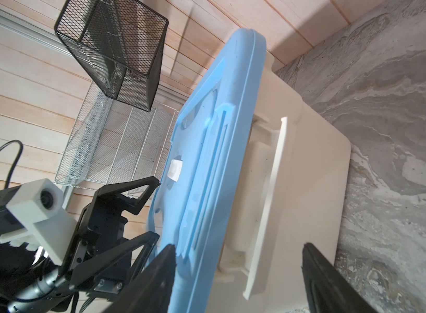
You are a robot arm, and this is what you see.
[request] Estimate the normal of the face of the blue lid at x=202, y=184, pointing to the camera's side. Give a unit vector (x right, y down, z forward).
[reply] x=-0.89, y=-0.29, z=-0.34
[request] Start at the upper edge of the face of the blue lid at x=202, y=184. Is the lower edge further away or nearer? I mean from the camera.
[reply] nearer
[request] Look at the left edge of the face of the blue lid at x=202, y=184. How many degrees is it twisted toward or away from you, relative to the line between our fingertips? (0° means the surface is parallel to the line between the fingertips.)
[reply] 57 deg away from me
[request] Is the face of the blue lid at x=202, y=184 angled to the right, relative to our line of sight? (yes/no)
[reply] no
